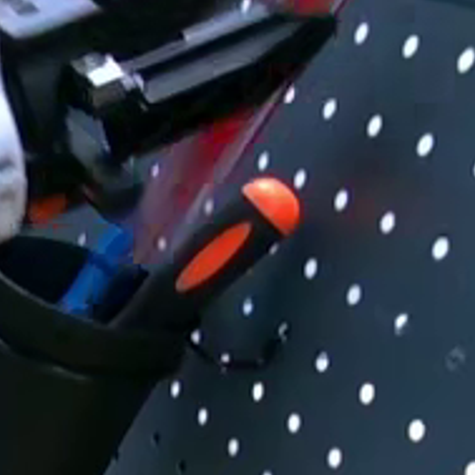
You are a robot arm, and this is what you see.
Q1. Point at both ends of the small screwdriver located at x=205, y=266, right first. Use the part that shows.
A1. x=293, y=192 and x=124, y=335

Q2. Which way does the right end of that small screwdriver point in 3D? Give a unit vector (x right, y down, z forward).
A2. x=0.75, y=-0.66, z=0.09

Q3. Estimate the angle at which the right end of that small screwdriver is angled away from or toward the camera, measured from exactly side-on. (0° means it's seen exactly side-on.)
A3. Away from the camera by 3 deg.

